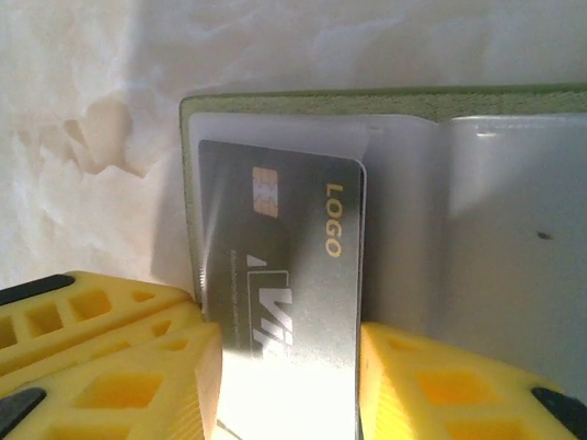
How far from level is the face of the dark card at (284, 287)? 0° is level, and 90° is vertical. 4°
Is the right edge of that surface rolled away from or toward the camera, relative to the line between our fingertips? toward
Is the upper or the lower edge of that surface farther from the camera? lower
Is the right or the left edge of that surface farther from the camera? left
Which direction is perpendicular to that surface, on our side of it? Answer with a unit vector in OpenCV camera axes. (-0.58, 0.24, -0.78)
